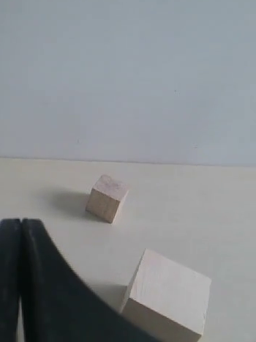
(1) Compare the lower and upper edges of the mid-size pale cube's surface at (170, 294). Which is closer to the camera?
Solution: the lower edge
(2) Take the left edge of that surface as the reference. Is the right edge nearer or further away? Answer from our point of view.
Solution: further away
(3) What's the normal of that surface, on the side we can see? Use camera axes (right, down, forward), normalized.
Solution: (0.30, -0.76, -0.57)
